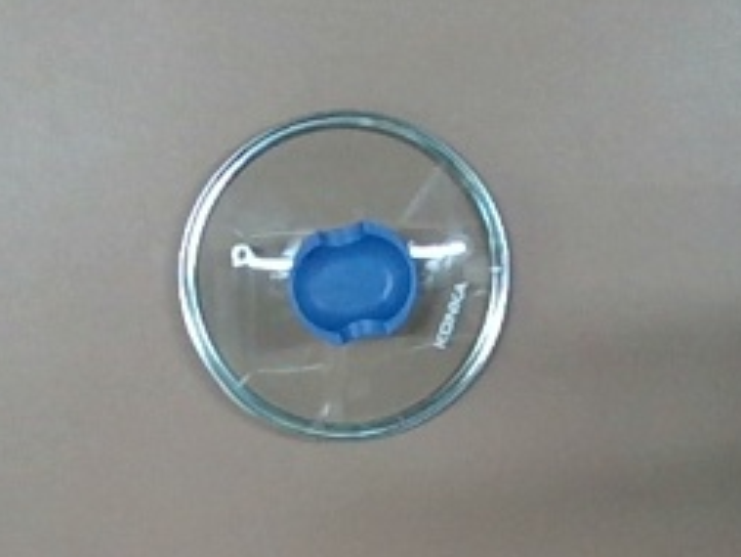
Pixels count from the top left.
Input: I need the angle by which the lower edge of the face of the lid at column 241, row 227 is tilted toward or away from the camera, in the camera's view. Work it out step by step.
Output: Normal (right, down, forward): x=0.08, y=0.04, z=-1.00
Result: 0°
